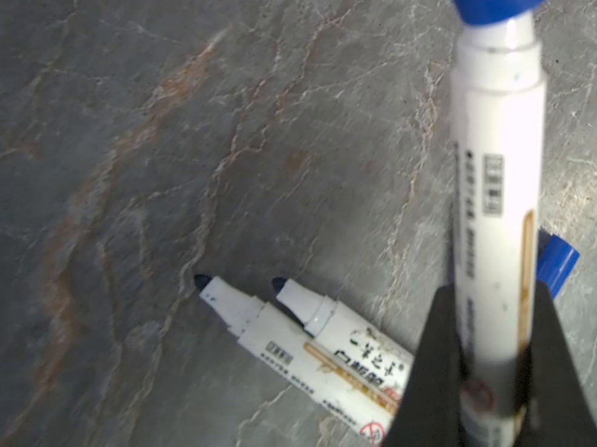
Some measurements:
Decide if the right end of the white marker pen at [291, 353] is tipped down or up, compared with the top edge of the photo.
Down.
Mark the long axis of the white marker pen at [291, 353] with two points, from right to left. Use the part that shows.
[388, 431] and [195, 275]
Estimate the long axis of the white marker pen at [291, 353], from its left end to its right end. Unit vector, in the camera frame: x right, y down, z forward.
(0.77, 0.64, -0.07)
